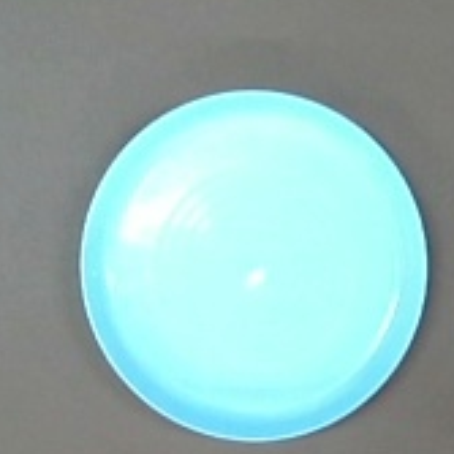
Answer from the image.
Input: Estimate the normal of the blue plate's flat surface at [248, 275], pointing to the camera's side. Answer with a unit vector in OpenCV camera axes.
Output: x=-0.07, y=-0.03, z=-1.00
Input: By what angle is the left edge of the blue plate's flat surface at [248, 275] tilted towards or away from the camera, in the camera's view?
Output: Away by 3 degrees
